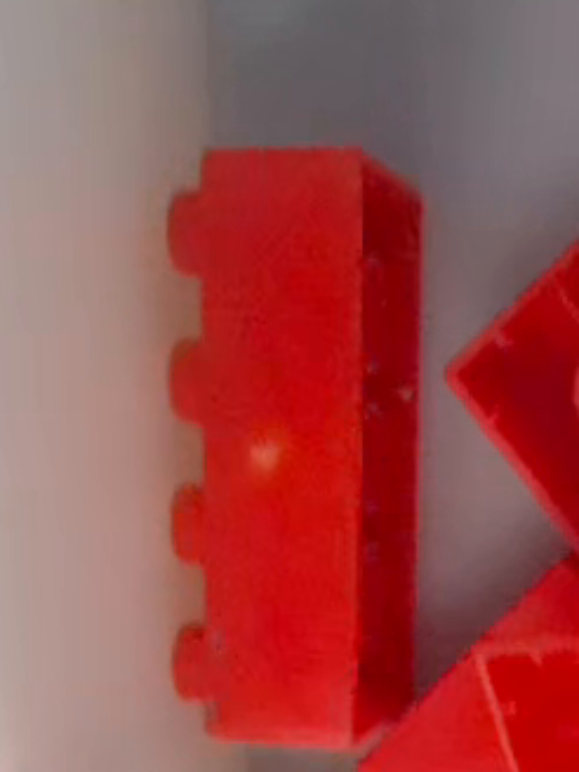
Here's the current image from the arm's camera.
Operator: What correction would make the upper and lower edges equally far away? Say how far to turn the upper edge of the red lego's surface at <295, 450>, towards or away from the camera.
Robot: Turn it towards the camera by 1°.
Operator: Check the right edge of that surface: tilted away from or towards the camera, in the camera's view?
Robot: Towards.
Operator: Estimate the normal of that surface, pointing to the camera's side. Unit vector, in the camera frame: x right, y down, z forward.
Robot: (-0.35, -0.05, -0.94)
